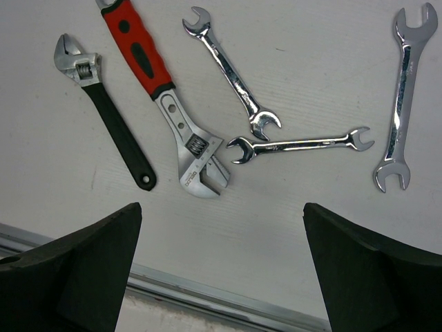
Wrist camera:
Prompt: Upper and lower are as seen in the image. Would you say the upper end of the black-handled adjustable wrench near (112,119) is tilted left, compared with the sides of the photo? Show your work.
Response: Ends: upper (63,34); lower (152,189)
Result: yes

